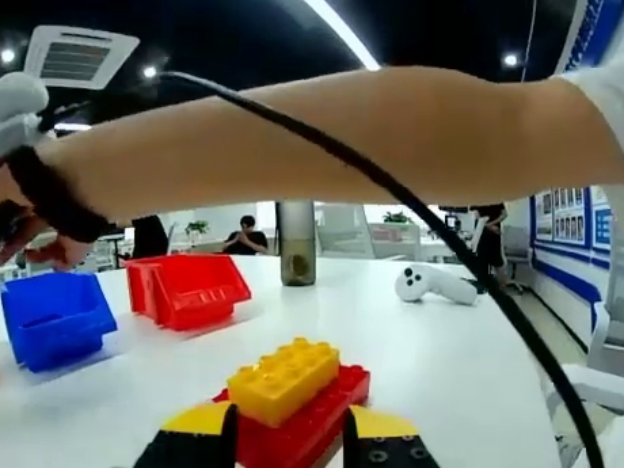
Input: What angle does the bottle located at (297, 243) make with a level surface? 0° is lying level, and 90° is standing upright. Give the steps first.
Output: Ends: lower (299, 285); upper (295, 201)
Axis, upper to lower (right, down, forward): [0.04, 1.00, -0.01]
Up: [-0.03, -1.00, -0.02]
Result: 88 deg.
